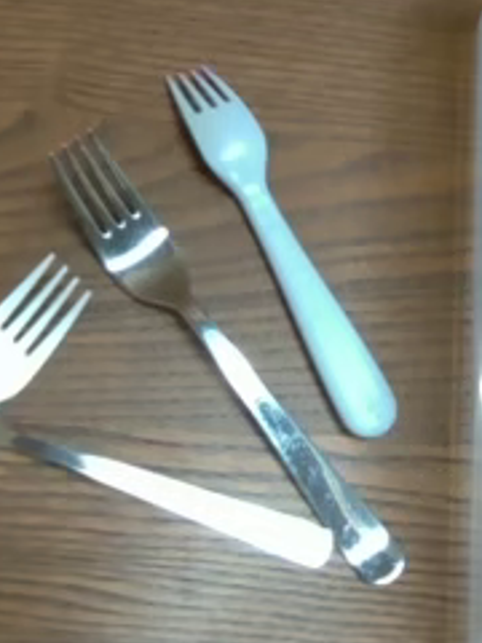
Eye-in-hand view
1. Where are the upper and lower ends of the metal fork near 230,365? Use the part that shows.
60,149 and 398,577
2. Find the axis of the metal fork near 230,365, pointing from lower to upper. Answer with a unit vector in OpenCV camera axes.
(-0.62, -0.78, 0.13)
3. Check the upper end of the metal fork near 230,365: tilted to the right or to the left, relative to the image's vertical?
to the left
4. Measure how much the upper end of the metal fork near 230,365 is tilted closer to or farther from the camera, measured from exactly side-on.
farther from the camera by 6°
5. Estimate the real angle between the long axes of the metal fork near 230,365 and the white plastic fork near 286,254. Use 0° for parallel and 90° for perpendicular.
12°
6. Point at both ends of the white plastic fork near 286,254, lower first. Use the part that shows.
379,435 and 189,65
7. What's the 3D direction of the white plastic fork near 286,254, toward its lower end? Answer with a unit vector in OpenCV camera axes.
(0.44, 0.88, -0.19)
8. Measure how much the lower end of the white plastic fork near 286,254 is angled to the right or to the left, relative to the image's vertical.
to the right by 27°
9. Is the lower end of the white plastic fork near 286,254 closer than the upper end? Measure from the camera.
yes
